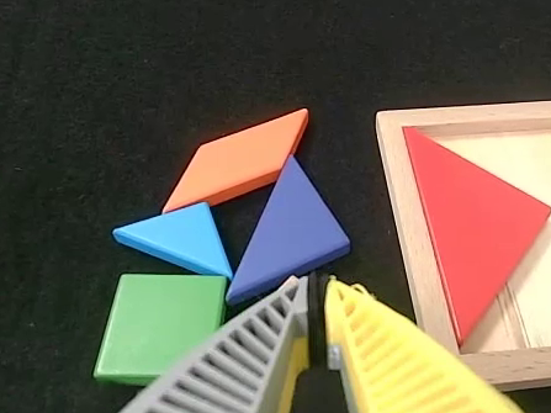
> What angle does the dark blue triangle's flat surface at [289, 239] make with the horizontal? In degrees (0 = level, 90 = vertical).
1°
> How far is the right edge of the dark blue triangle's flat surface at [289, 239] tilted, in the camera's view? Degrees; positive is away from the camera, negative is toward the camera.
-2
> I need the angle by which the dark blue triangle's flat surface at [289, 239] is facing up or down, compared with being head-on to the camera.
30° up
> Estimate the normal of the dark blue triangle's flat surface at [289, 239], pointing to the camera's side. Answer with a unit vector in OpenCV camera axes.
(-0.05, -0.55, -0.83)
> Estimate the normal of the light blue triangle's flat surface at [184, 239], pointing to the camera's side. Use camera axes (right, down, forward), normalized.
(-0.08, -0.55, -0.83)
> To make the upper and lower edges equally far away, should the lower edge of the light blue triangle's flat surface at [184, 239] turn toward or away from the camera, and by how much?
Turn it 31° away from the camera
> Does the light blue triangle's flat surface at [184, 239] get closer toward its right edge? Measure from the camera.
Yes
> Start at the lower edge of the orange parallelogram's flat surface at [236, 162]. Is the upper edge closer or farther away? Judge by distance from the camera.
Farther away
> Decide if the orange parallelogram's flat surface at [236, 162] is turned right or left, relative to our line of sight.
Left
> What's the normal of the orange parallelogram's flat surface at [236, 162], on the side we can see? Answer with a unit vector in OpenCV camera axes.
(-0.10, -0.62, -0.78)
